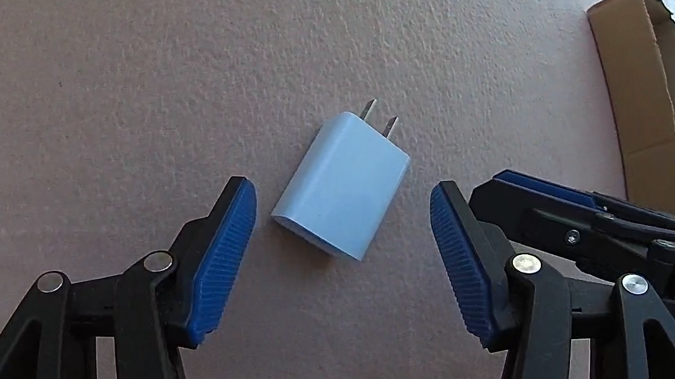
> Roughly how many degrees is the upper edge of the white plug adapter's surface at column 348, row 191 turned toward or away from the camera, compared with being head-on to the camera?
Away by 6°.
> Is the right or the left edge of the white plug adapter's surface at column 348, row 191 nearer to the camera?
Left.
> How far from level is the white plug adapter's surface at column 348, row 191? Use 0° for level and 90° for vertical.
2°.
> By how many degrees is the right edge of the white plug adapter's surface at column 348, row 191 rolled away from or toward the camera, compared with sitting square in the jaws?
Away by 26°.
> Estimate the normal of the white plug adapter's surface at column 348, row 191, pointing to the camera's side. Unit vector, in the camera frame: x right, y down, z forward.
[0.44, -0.10, -0.89]
